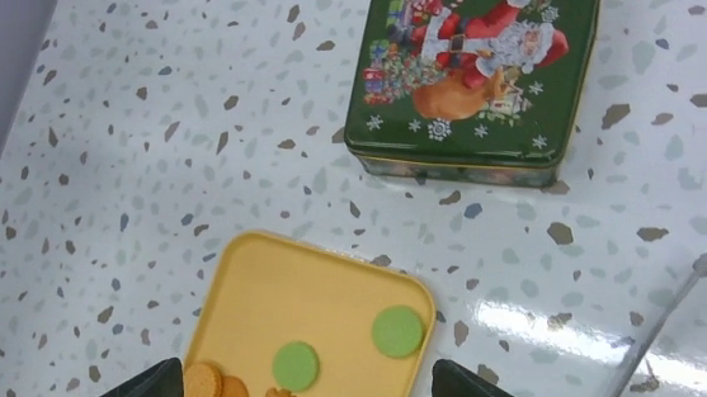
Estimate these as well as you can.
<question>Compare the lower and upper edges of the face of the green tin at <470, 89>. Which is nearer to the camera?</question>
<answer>Lower.</answer>
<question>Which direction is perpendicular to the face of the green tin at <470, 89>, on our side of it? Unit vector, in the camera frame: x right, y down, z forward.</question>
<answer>x=-0.31, y=-0.28, z=-0.91</answer>
